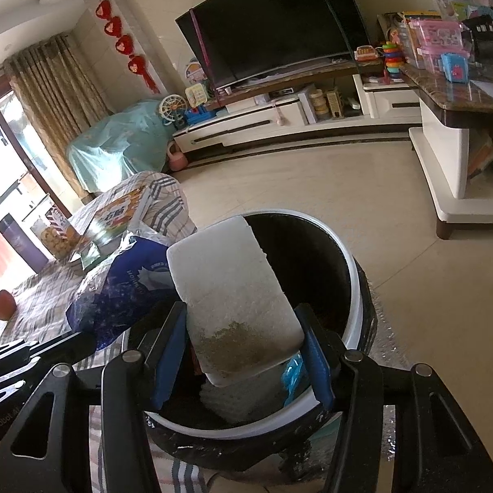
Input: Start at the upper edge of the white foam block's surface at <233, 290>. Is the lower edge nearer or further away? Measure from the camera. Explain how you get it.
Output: Normal (right, down, forward): [-0.22, -0.52, -0.83]
Result: Nearer.
